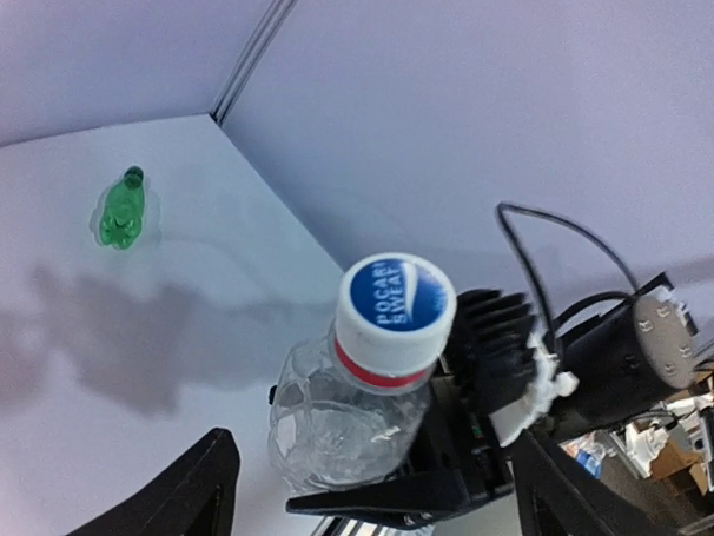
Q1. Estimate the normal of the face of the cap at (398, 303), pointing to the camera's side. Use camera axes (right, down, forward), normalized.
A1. [-0.04, -0.62, -0.78]

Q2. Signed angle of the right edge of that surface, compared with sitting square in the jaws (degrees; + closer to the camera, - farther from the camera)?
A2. 0

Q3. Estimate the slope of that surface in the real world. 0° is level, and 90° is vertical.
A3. 38°

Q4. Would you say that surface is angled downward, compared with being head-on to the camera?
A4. no

